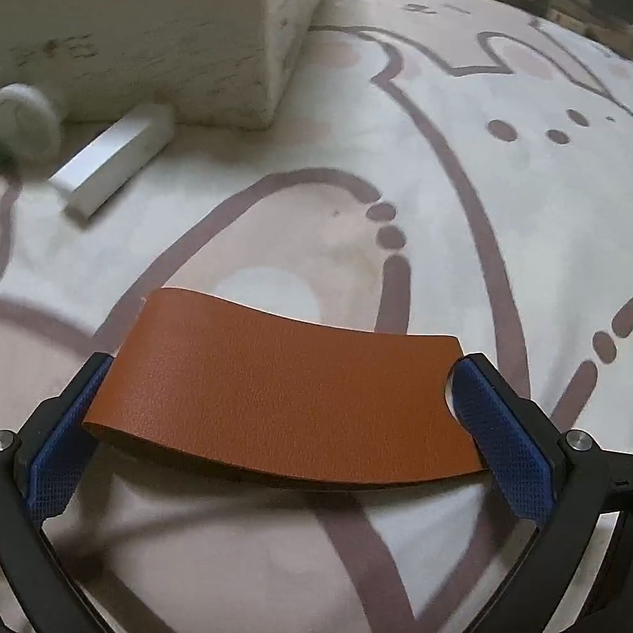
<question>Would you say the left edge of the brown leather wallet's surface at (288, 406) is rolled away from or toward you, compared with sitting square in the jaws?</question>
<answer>Toward.</answer>
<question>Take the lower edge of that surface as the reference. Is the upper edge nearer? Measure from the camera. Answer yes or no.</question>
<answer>No.</answer>
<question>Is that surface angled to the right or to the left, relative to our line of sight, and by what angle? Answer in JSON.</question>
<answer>{"direction": "right", "degrees": 17}</answer>
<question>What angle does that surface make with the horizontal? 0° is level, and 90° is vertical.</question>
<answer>18 deg.</answer>
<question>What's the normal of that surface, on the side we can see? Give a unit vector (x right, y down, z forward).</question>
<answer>(0.32, -0.55, -0.77)</answer>
